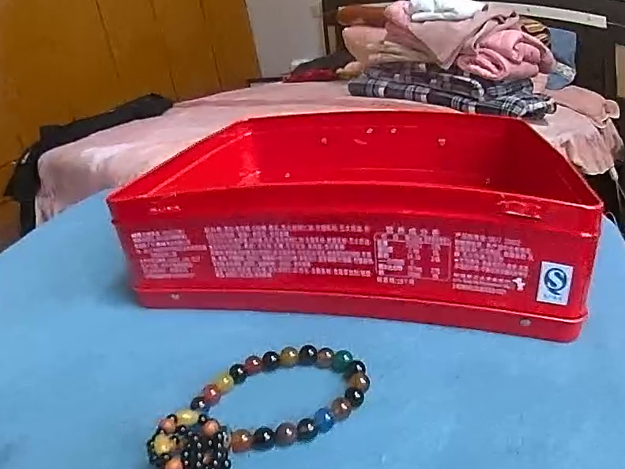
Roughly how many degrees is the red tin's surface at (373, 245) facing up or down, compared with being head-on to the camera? Down by 23°
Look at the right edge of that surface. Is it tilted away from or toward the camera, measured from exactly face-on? Toward
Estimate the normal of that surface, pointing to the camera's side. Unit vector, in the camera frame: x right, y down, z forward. (-0.23, 0.37, -0.90)
